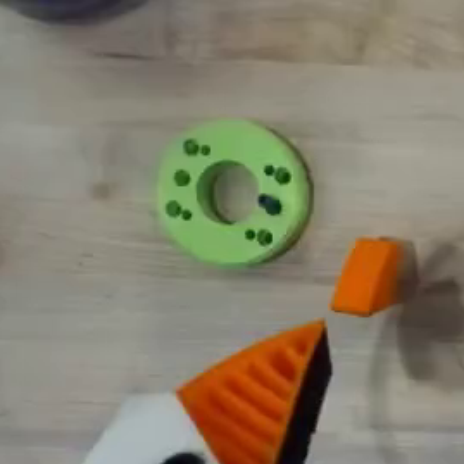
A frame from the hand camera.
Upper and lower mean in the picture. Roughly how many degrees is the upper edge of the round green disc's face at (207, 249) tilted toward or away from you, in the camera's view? 1 deg away
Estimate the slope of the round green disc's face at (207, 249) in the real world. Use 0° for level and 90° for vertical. 0 deg
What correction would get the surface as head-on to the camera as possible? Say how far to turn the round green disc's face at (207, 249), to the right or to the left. turn it 23 deg right
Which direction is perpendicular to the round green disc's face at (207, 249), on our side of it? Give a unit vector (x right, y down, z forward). x=-0.35, y=-0.04, z=-0.93
